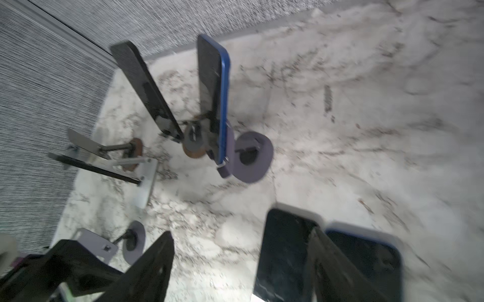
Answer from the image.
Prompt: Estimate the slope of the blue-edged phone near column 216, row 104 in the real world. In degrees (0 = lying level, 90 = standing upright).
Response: 44°

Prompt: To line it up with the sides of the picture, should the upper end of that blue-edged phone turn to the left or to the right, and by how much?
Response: turn it 2° to the right

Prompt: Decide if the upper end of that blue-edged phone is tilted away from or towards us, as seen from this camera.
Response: towards us

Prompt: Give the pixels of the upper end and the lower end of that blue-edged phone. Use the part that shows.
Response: column 214, row 34 and column 218, row 164

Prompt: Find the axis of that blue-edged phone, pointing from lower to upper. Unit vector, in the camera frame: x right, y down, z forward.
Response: [0.06, -0.77, -0.63]

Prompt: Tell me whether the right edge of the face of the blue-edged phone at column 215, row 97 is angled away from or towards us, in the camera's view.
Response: towards us

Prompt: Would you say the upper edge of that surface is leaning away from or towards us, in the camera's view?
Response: towards us

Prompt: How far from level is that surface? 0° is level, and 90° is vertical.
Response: 46°

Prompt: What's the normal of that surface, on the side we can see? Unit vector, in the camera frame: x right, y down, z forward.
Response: [-0.86, 0.28, -0.43]

